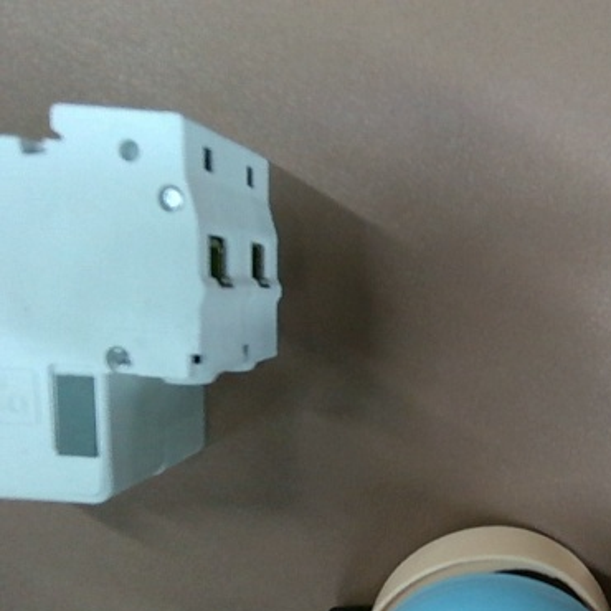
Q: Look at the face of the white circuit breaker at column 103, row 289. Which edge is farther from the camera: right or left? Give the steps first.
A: Normal (right, down, forward): (-0.28, 0.05, -0.96)
Result: the left edge
